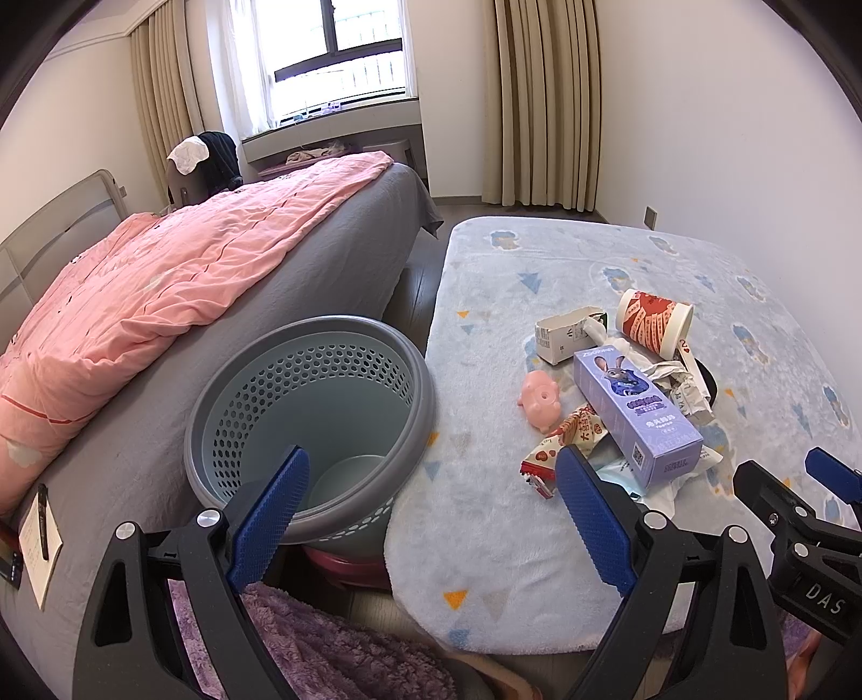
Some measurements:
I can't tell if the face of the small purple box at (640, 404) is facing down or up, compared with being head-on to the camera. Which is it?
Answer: up
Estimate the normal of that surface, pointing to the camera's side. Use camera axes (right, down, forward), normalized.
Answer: (-0.22, -0.89, -0.40)
